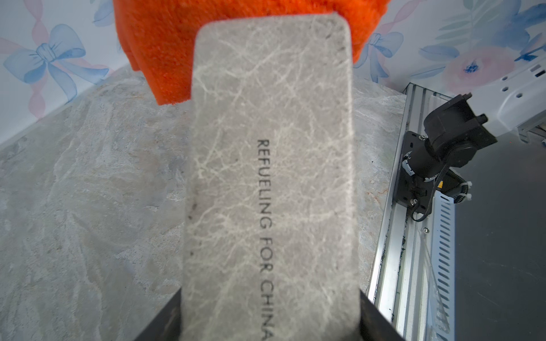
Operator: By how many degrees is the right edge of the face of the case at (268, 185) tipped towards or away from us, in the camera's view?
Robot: towards by 4°
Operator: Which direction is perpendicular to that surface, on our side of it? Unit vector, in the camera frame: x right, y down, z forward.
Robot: x=-0.04, y=-0.14, z=-0.99
